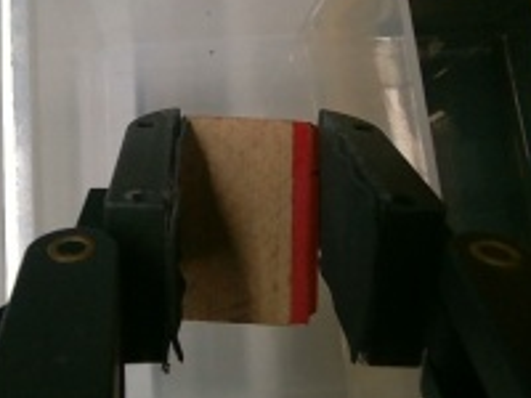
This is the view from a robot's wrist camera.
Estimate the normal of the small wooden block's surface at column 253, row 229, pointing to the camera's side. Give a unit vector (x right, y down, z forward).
[0.03, 0.14, -0.99]
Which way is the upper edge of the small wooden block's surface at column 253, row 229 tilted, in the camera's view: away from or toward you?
Toward
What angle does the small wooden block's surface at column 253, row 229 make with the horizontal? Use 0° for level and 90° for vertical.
15 degrees
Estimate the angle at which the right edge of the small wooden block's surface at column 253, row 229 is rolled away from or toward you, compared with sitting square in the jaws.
6 degrees toward
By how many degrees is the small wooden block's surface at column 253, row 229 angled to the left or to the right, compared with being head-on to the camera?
0 degrees
